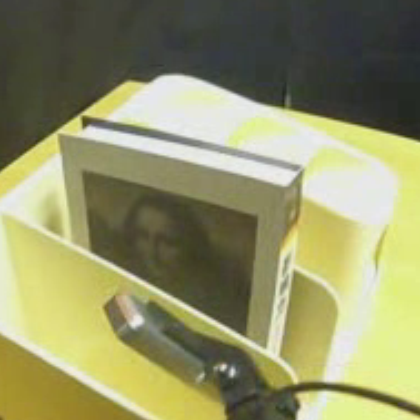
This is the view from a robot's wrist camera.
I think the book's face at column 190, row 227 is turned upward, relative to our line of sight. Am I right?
no

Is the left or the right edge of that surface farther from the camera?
the left edge

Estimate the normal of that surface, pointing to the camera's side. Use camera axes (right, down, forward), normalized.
x=-0.47, y=0.40, z=-0.79

